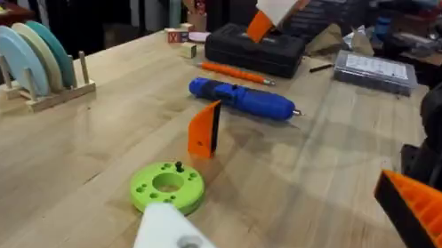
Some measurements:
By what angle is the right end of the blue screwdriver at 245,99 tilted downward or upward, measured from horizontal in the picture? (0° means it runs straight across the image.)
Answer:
downward by 16 deg
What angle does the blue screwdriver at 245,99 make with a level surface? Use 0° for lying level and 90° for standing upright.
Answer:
1 deg
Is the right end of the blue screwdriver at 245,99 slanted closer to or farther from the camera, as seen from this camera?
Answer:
closer to the camera
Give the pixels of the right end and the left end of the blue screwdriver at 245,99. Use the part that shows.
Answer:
301,115 and 190,82
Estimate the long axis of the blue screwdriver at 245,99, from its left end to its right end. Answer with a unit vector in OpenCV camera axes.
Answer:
x=0.89, y=0.28, z=-0.36
